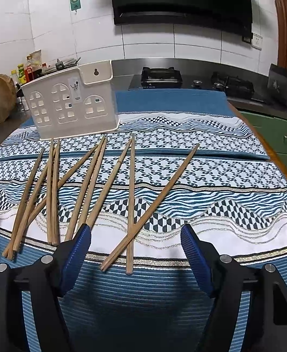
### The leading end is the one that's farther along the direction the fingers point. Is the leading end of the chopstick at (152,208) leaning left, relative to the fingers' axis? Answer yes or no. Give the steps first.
Ends: upper (199,143); lower (101,270)
Axis, lower to upper (right, down, forward): (0.56, -0.60, 0.57)
Fingers: (-0.06, -0.21, 0.98)
Result: no

